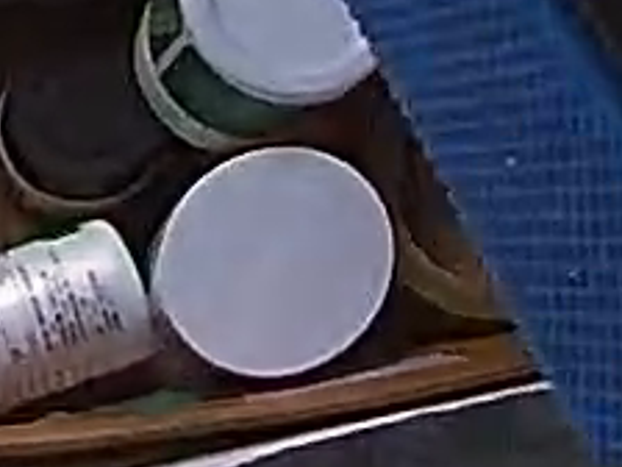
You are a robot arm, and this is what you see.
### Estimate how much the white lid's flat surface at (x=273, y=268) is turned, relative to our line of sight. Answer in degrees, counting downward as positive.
-4

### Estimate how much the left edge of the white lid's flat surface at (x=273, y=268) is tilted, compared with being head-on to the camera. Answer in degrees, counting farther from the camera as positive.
-11

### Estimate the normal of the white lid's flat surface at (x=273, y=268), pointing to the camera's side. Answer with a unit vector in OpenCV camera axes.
[0.22, -0.08, -0.97]

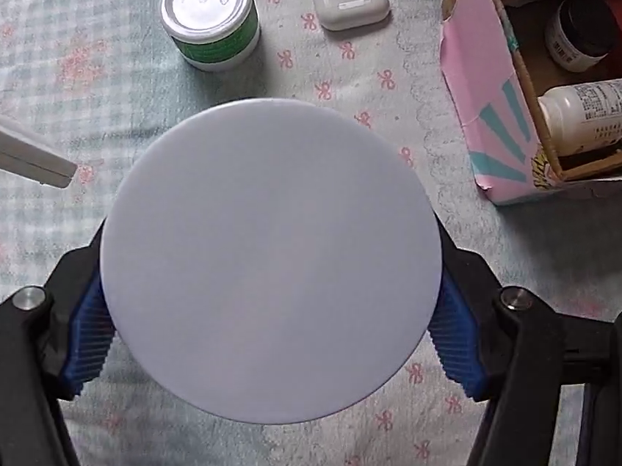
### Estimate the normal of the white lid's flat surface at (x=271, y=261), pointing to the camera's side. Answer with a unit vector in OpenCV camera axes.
[0.09, -0.01, -1.00]

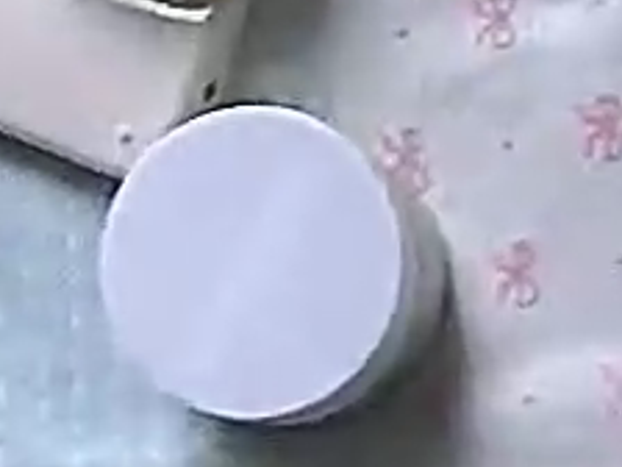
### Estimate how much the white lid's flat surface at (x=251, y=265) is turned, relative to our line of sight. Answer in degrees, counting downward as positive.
-4

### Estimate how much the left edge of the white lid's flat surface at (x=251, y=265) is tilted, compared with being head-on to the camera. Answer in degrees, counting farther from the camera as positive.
19

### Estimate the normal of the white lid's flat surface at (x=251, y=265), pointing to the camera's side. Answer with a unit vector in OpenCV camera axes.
[-0.29, -0.08, -0.96]

